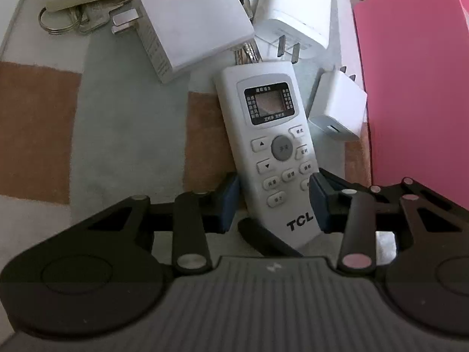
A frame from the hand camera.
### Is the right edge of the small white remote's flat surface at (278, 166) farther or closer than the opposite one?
farther

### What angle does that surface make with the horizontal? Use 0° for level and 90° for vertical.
3 degrees

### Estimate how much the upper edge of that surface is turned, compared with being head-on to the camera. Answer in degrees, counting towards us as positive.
0

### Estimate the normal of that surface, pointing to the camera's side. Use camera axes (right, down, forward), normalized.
x=0.41, y=0.04, z=-0.91

